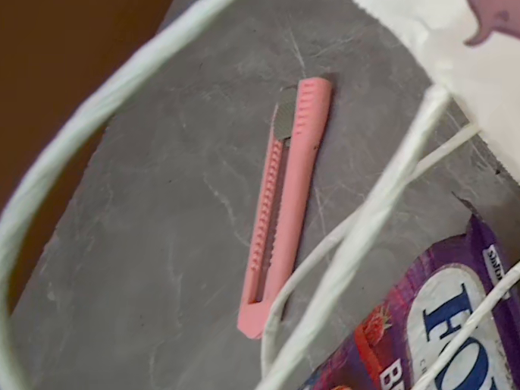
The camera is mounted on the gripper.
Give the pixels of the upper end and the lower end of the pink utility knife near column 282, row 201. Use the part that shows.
column 308, row 74 and column 254, row 338
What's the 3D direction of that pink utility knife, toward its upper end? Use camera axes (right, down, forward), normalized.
x=0.16, y=-0.95, z=0.26
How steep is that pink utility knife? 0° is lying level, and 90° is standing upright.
2°
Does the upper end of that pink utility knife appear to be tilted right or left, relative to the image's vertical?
right
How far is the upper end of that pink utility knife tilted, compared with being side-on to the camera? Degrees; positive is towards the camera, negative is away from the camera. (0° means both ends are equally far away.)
-15
